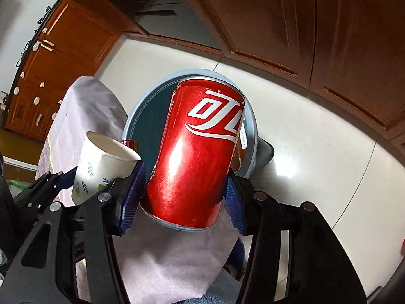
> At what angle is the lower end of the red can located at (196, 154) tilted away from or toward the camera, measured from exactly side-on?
toward the camera by 3°
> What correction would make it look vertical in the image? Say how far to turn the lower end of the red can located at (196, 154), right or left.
turn it right by 15°
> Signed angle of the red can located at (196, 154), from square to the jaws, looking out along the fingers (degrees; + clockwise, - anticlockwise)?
17
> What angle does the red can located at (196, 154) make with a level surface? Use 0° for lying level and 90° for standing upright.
2°
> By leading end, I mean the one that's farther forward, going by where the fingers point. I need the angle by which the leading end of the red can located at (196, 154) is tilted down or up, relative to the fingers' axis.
up by 63°
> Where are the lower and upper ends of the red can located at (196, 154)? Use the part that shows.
(175, 228) and (214, 78)
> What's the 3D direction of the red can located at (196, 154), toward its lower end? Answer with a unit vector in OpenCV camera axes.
[-0.25, 0.97, -0.07]
